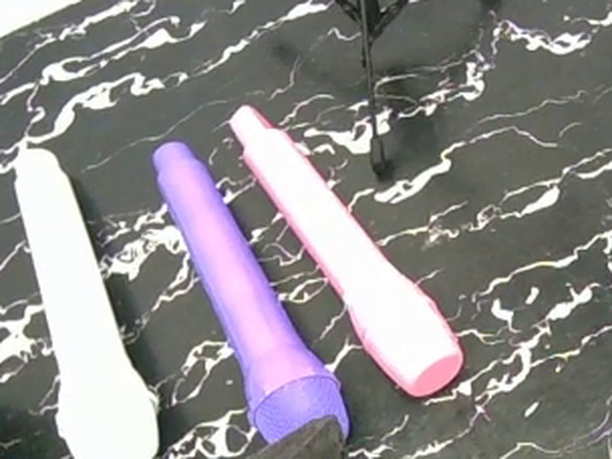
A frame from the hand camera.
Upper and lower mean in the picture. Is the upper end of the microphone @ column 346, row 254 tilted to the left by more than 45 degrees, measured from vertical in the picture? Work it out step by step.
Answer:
Ends: upper column 239, row 110; lower column 444, row 386
Result: No
